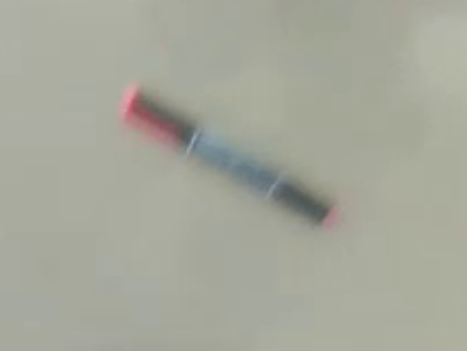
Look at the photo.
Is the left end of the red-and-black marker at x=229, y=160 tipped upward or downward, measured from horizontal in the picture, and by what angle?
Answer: Up by 30°
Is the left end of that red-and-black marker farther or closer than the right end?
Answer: Farther
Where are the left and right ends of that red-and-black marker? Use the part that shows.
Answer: x=122, y=99 and x=336, y=221
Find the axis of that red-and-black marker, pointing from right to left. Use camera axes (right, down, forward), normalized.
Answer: (-0.86, -0.49, 0.14)
